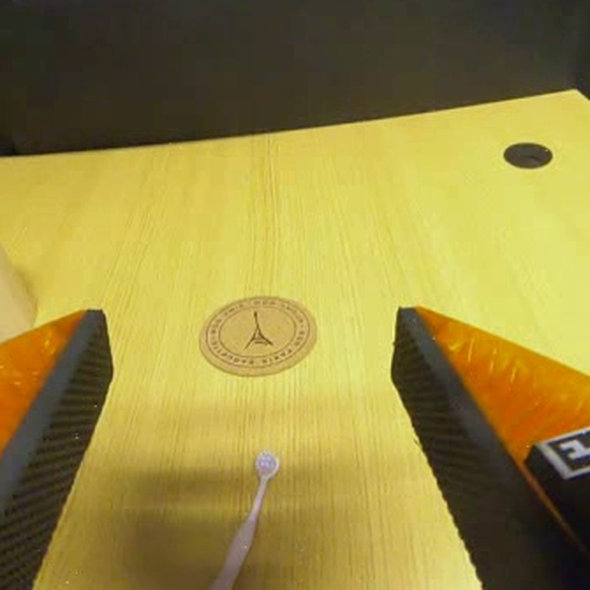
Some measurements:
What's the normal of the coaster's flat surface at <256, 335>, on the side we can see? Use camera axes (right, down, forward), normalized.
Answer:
(-0.11, -0.66, -0.74)
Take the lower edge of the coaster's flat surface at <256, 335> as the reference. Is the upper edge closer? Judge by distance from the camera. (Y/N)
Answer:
N
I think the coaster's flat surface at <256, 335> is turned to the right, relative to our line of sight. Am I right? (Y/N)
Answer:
N
